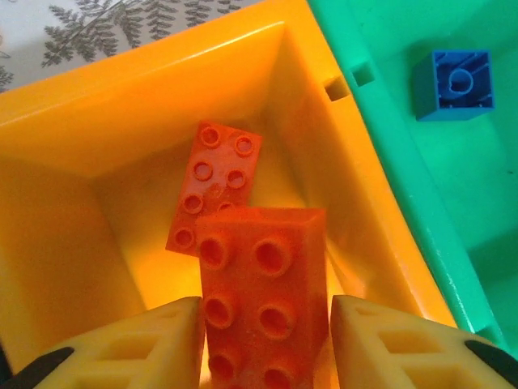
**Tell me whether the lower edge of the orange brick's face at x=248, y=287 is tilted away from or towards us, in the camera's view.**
away from us

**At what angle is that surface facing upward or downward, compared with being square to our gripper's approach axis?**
21 degrees upward

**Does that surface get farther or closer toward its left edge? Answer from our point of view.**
farther

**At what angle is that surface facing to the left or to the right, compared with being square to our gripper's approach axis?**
18 degrees to the left

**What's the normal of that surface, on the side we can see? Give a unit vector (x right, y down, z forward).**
(-0.30, 0.08, -0.95)

